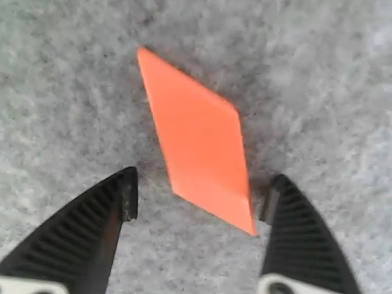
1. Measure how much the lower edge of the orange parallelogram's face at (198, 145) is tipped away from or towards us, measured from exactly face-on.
27 degrees away from us
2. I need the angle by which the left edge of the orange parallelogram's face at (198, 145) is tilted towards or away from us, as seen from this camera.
3 degrees away from us
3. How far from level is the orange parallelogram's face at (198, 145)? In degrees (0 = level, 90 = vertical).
5 degrees
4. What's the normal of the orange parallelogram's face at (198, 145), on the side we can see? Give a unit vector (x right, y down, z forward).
x=-0.05, y=0.46, z=-0.89
